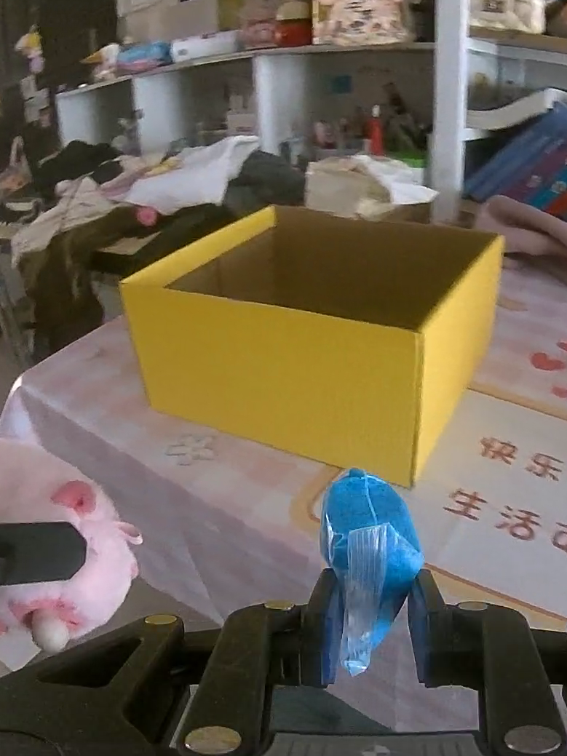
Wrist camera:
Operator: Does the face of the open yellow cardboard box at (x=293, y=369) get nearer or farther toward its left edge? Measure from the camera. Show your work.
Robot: Normal (right, down, forward): [-0.51, 0.51, -0.69]
Result: farther
